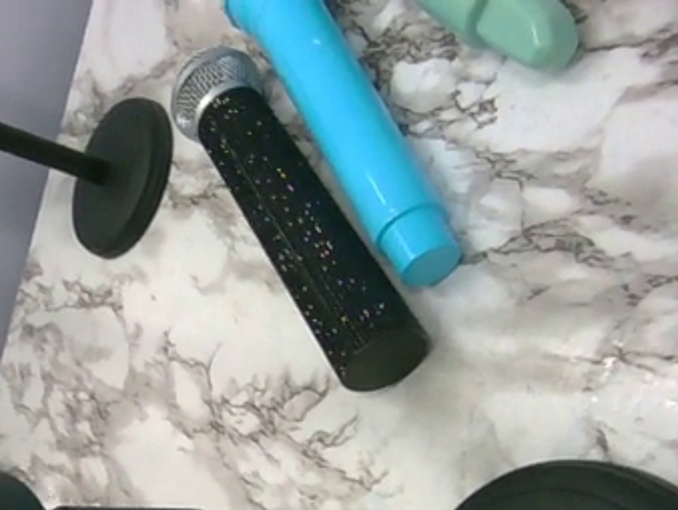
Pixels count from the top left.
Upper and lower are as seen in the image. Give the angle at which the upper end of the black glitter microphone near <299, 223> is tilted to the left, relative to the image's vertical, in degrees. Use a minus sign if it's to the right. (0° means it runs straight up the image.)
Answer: 32
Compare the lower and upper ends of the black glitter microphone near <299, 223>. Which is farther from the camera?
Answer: upper
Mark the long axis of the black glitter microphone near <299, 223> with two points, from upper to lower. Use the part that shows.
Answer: <194, 57> and <397, 381>
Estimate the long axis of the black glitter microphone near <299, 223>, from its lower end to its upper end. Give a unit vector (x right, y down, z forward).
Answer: x=-0.43, y=-0.65, z=0.63
